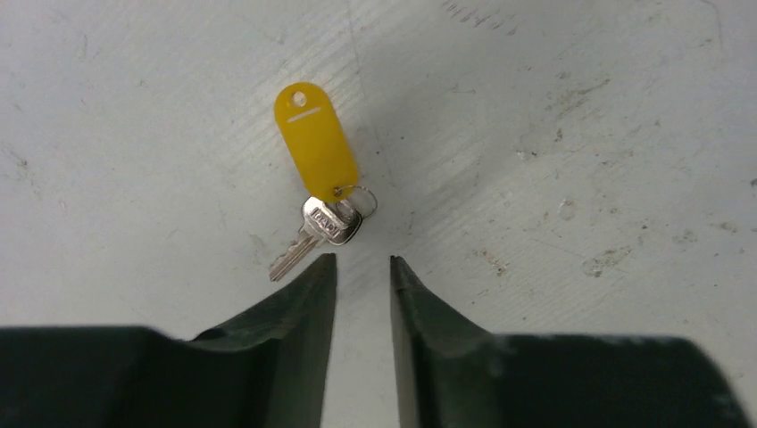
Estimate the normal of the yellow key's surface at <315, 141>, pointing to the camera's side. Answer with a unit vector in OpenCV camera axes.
[-0.07, 0.21, -0.97]
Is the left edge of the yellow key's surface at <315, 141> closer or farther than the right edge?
Farther.
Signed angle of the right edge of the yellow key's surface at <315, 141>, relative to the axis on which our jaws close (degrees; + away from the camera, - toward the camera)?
-4
